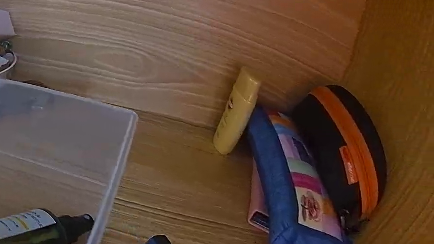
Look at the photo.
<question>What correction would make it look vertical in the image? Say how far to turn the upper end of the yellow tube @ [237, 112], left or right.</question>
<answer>Turn it left by 22 deg</answer>
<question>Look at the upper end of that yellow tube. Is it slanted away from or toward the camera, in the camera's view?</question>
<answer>Toward</answer>
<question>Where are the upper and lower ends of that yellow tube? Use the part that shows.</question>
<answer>[253, 71] and [219, 153]</answer>
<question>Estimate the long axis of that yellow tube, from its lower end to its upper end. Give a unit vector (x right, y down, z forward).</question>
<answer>x=0.36, y=-0.82, z=-0.43</answer>
